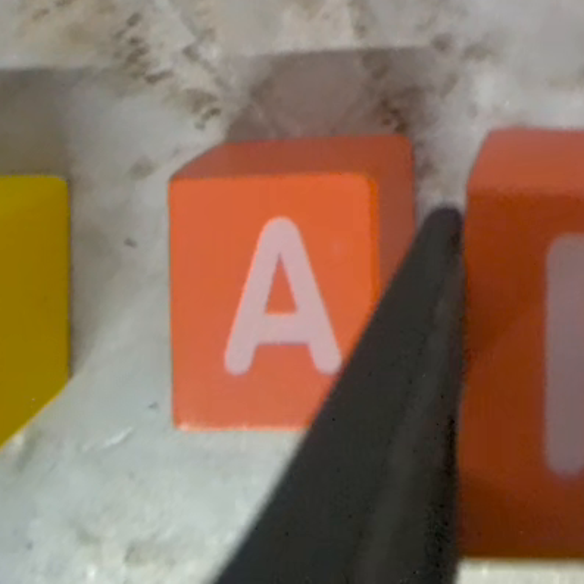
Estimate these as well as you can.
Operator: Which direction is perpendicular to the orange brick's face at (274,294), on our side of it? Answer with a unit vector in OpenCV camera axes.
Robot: (-0.39, 0.38, -0.84)
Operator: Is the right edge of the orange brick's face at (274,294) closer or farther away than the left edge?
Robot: closer
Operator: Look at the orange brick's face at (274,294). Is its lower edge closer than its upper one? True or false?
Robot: false
